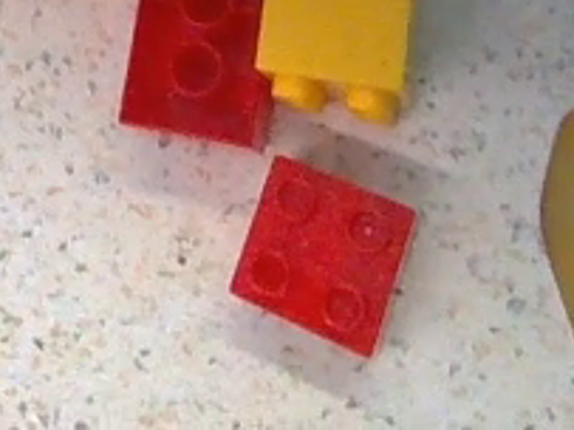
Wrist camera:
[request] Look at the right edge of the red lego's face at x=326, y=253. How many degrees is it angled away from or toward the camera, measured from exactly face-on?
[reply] Toward by 5°.
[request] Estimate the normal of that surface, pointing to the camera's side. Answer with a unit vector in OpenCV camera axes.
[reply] x=-0.11, y=-0.05, z=-0.99
